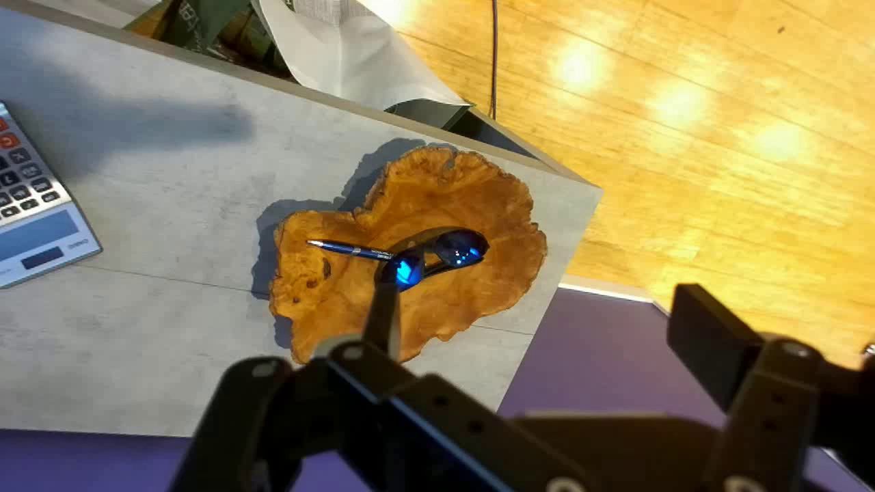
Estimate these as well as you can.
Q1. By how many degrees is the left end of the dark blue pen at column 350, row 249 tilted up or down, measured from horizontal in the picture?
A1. 11 degrees up.

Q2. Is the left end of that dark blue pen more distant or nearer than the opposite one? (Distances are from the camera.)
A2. Nearer.

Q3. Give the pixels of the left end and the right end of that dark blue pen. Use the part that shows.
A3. column 306, row 241 and column 393, row 257

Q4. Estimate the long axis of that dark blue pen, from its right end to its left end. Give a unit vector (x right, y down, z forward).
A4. (-0.77, -0.17, -0.62)

